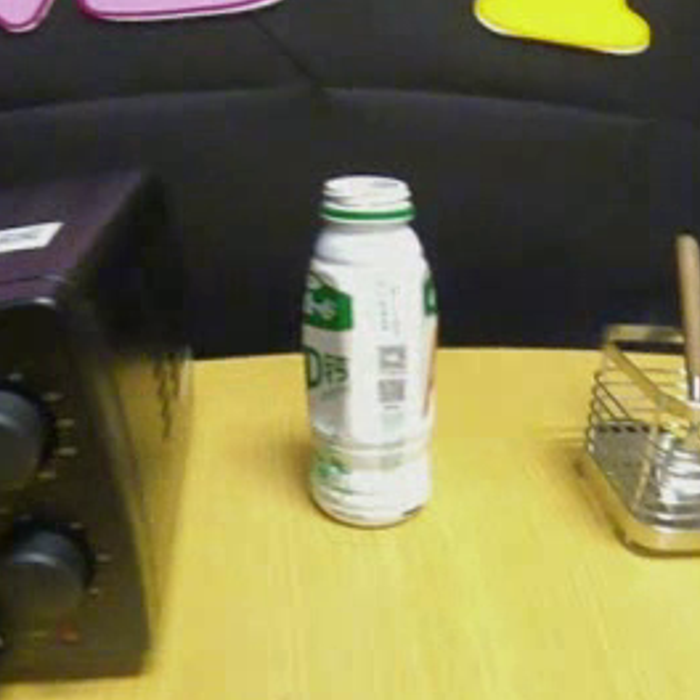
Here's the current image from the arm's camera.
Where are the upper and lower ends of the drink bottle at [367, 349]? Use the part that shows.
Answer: [357, 176] and [374, 526]
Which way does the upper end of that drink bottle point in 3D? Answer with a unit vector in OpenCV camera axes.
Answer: (-0.04, -0.95, -0.30)
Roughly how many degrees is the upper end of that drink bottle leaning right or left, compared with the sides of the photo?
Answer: 3 degrees left
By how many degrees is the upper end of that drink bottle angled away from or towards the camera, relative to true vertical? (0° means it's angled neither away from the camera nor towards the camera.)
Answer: 7 degrees away from the camera
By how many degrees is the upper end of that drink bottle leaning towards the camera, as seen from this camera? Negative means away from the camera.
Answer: 19
